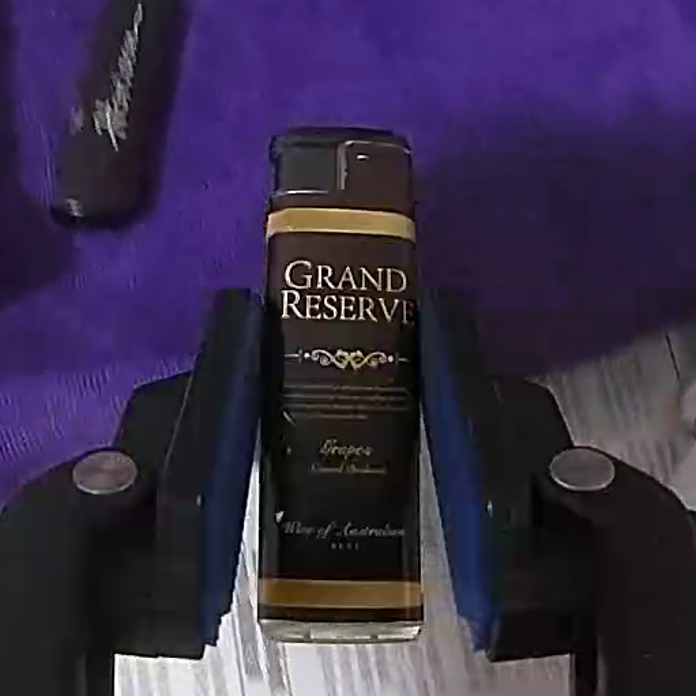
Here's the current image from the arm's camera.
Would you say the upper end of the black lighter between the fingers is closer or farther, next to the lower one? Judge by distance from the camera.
farther
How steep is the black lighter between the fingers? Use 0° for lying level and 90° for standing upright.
9°
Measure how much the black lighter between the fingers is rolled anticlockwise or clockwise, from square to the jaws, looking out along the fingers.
clockwise by 2°
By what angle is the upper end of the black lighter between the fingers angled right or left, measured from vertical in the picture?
right by 1°
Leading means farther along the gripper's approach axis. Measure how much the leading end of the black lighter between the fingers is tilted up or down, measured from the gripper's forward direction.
up by 47°
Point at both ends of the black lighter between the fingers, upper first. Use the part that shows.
(346, 128) and (337, 641)
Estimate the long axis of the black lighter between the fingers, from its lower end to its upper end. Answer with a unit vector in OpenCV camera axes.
(0.02, -0.98, 0.18)
